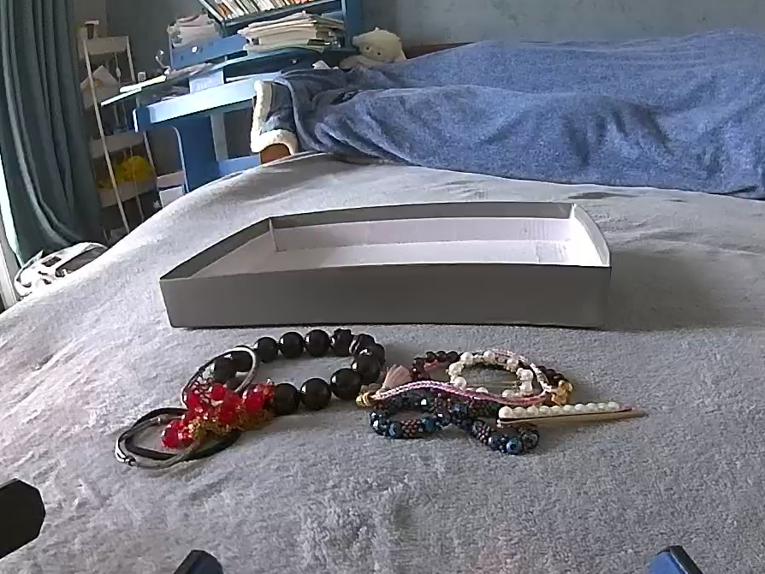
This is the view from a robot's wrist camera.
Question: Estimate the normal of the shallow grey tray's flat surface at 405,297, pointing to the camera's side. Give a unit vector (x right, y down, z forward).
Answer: (-0.22, 0.38, -0.90)

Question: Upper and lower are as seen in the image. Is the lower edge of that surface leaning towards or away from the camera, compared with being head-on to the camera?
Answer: Away from the camera.

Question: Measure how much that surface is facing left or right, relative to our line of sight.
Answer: 12° left.

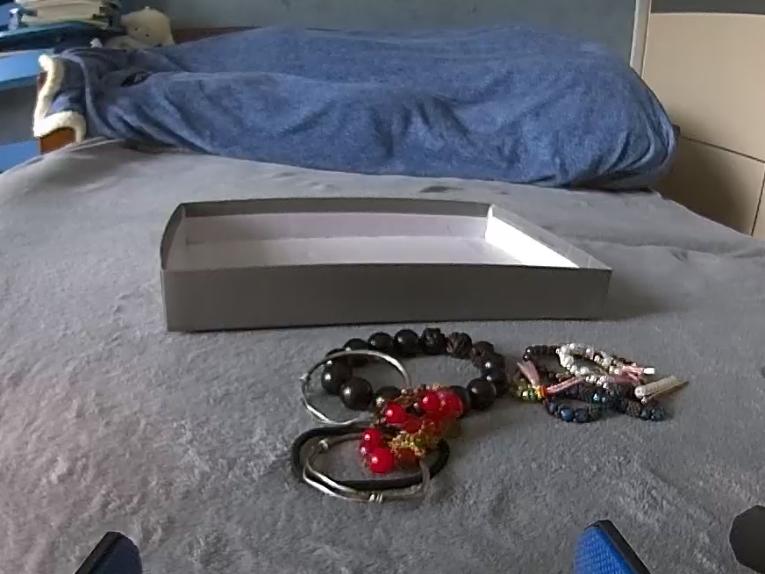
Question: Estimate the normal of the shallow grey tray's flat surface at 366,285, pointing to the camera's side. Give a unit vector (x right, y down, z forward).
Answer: (0.28, 0.40, -0.87)

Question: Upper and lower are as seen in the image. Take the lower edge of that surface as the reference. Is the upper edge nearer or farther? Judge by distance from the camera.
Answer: Nearer.

